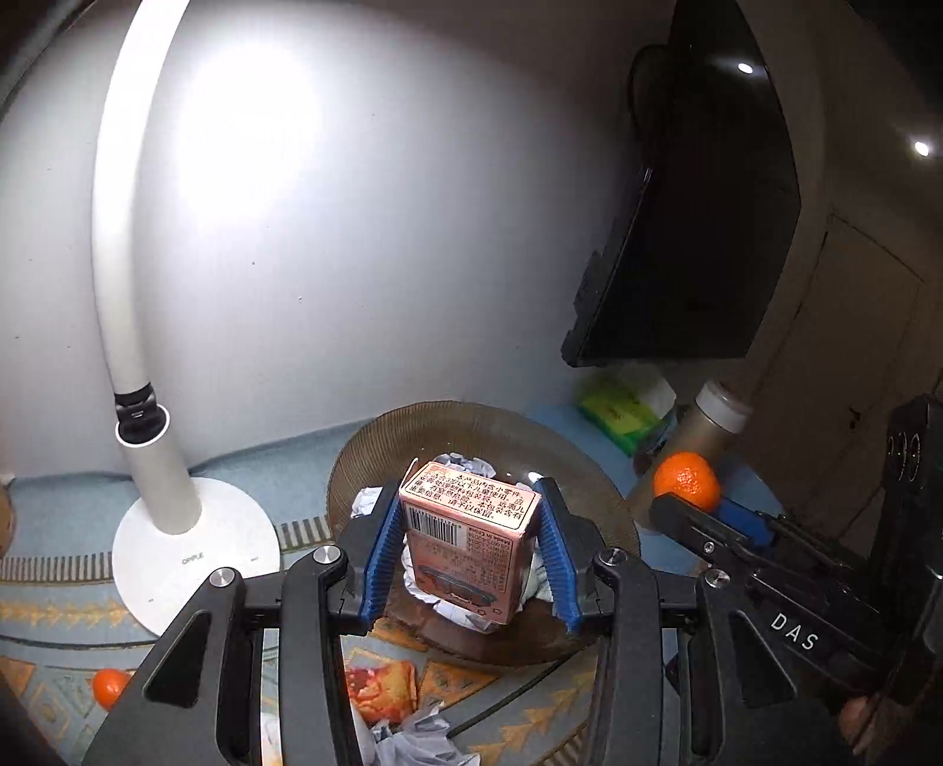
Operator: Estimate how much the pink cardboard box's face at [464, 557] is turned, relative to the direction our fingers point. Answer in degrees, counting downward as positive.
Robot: 11
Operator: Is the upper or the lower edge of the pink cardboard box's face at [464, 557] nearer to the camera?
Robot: Upper.
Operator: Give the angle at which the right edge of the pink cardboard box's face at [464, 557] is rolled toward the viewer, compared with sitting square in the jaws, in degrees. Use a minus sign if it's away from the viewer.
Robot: 22
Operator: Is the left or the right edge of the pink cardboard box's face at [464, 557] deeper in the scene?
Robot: Left.
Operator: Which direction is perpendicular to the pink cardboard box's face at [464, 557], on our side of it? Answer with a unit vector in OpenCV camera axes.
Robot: (-0.36, 0.38, -0.85)
